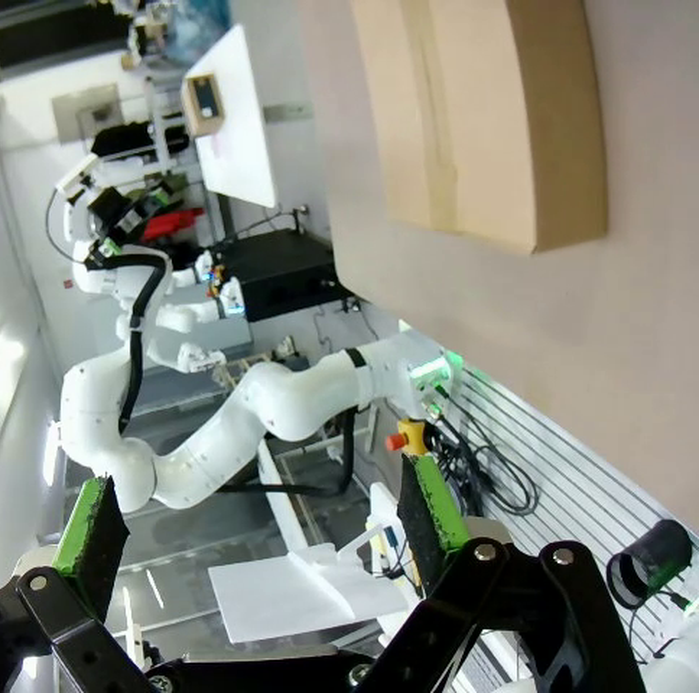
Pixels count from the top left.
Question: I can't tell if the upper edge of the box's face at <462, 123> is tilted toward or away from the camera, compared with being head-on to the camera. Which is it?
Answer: Toward.

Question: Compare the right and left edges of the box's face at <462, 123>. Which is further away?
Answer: Left.

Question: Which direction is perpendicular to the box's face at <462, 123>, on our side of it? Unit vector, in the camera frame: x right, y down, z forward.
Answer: x=-0.90, y=0.26, z=-0.35

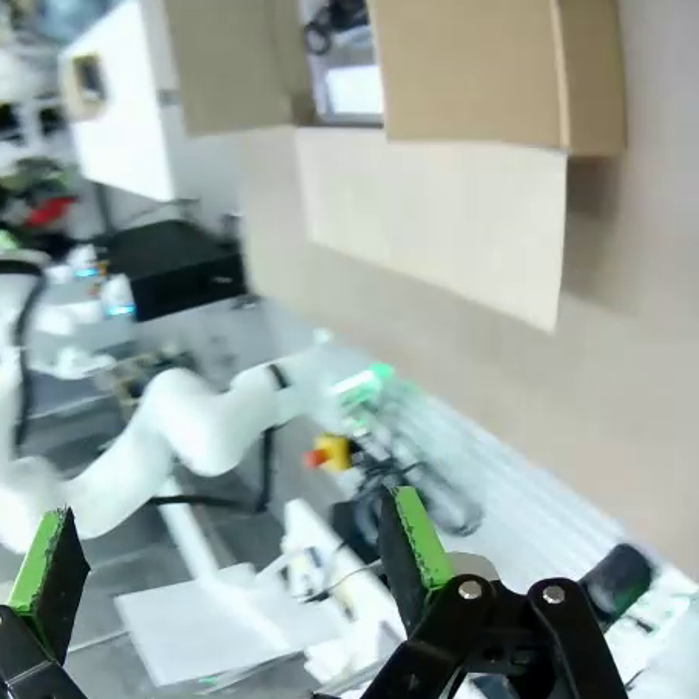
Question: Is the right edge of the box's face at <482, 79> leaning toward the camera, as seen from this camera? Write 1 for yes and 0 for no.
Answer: 1

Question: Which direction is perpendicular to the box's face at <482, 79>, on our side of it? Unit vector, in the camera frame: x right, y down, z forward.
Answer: x=-0.51, y=0.39, z=-0.76

